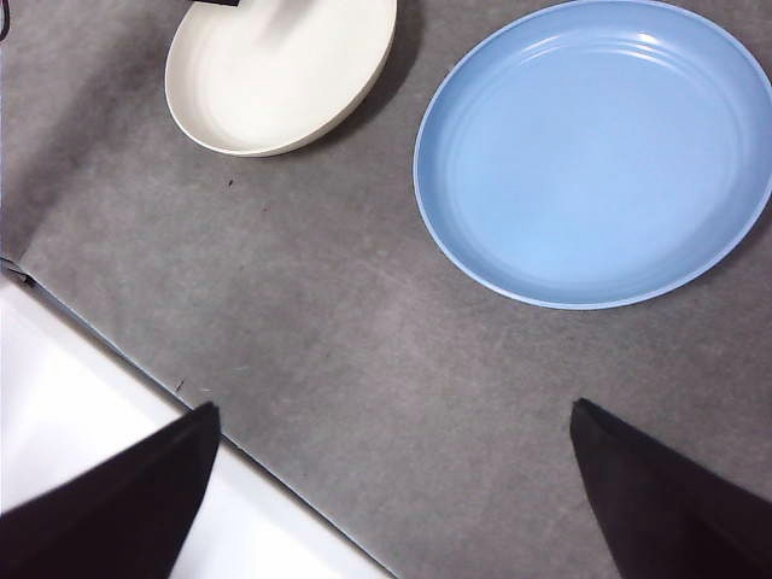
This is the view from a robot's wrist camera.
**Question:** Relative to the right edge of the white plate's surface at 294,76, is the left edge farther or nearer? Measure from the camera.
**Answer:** Farther.

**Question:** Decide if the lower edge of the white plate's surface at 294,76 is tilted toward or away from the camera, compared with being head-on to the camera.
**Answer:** Toward.

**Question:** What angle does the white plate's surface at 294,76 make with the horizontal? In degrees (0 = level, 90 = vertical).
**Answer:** 3 degrees.

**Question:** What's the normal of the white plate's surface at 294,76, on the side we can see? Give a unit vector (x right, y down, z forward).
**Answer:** (-0.37, -0.31, -0.87)

